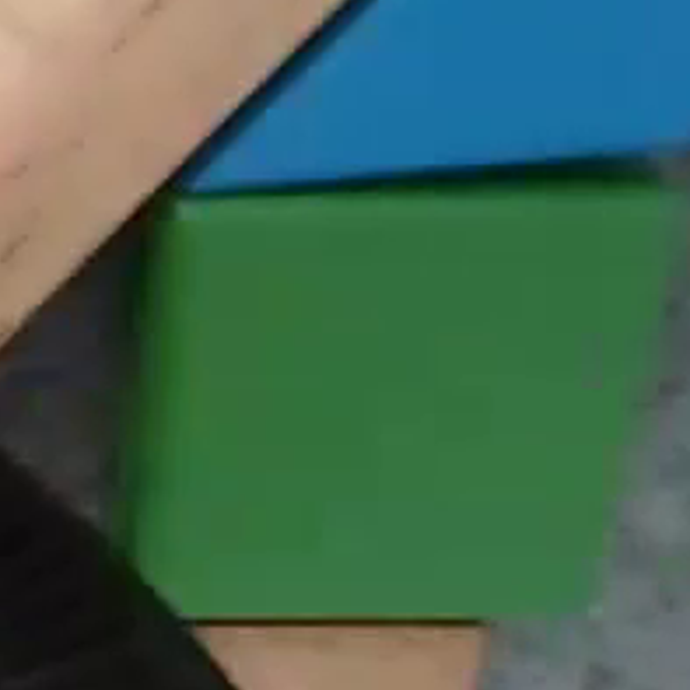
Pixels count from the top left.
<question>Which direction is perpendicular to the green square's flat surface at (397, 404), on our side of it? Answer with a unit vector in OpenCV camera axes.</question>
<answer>x=0.31, y=0.45, z=-0.84</answer>
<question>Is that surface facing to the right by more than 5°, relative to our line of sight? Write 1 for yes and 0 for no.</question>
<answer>1</answer>
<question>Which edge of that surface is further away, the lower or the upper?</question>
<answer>The lower edge.</answer>
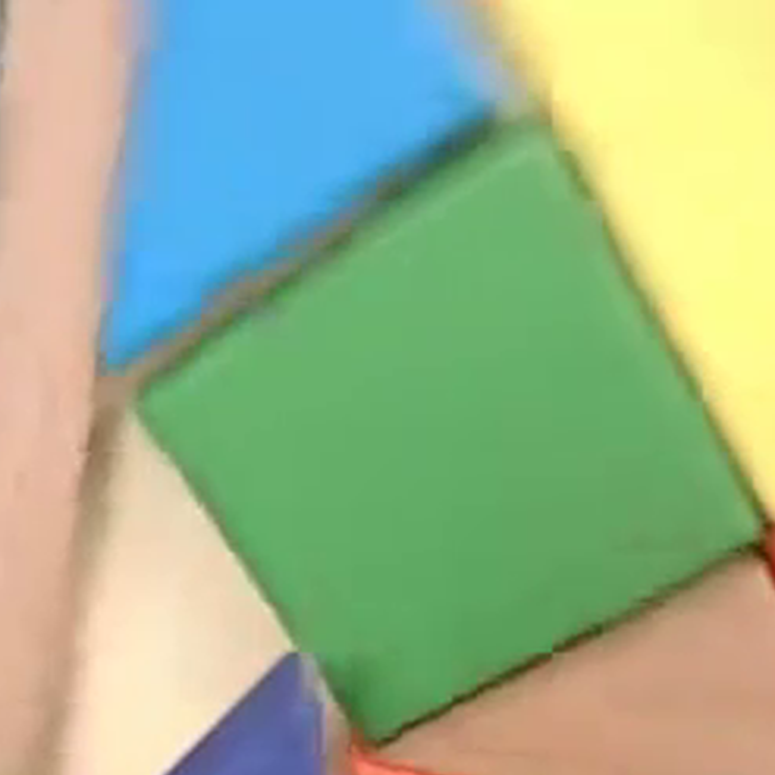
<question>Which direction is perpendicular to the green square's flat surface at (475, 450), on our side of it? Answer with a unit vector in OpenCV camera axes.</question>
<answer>x=0.08, y=0.26, z=-0.96</answer>
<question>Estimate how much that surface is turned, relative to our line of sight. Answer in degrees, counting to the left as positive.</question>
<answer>-8</answer>
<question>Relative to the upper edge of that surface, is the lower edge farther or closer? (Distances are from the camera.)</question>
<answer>Farther.</answer>
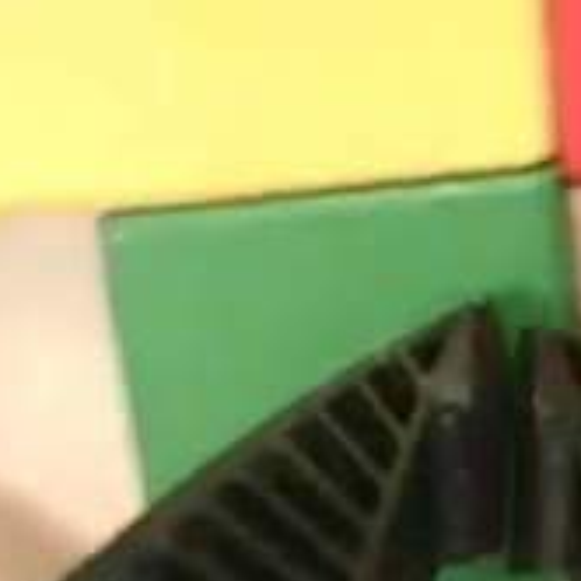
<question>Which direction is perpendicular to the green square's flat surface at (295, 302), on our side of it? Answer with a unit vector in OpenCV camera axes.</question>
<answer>x=-0.17, y=0.38, z=-0.91</answer>
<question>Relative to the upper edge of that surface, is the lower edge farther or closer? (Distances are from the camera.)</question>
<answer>Farther.</answer>
